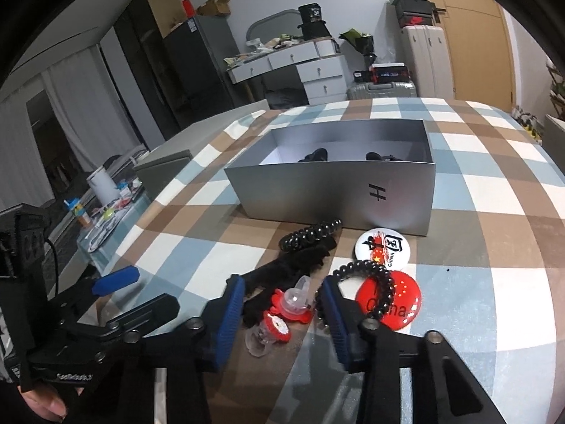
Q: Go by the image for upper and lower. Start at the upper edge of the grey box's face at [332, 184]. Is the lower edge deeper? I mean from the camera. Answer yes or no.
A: yes
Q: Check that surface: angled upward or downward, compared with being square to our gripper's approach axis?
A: down
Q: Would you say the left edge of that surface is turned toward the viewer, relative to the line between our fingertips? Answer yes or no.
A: no
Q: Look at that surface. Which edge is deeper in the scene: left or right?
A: left
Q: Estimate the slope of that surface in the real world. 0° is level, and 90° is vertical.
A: 89 degrees
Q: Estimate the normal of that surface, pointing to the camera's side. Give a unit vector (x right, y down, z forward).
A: [-0.44, 0.64, -0.62]
